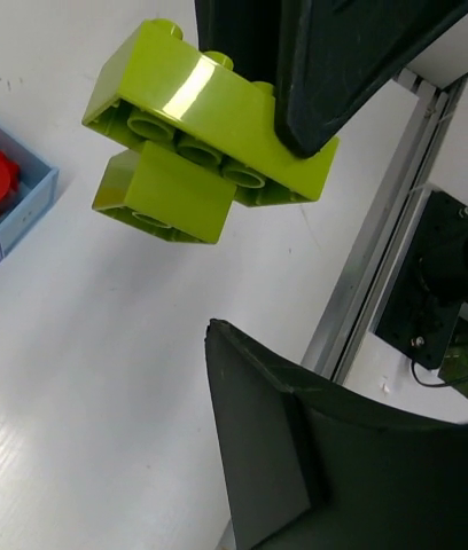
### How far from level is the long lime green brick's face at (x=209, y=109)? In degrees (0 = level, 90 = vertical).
22°

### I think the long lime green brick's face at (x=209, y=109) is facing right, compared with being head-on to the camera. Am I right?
Yes

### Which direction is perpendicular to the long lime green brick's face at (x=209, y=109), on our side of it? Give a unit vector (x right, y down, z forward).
x=0.52, y=0.11, z=-0.85

